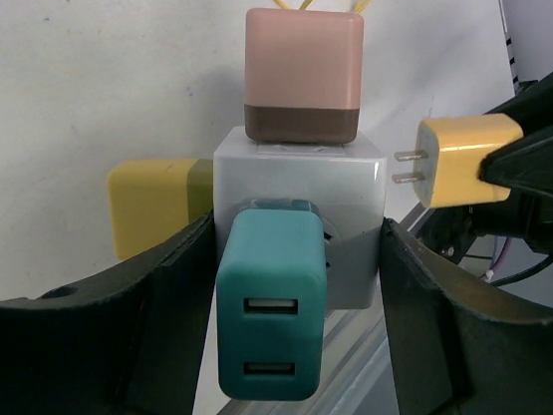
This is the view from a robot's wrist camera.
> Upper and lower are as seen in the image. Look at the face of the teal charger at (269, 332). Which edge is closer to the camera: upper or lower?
The upper edge.
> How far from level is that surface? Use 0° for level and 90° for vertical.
42 deg.
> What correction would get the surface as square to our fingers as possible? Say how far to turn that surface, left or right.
Turn it 4 deg left.
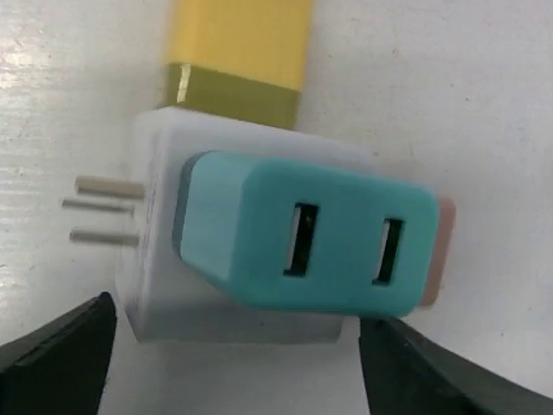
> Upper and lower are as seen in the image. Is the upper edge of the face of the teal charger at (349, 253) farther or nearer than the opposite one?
Nearer.
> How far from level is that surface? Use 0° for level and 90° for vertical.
1 deg.
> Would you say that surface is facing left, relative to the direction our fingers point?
Nope.
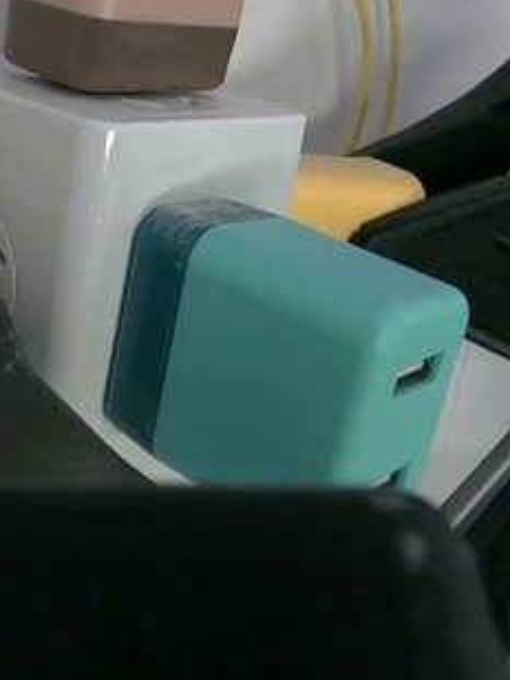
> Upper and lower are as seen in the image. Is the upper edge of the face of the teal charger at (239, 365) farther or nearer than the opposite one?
Nearer.
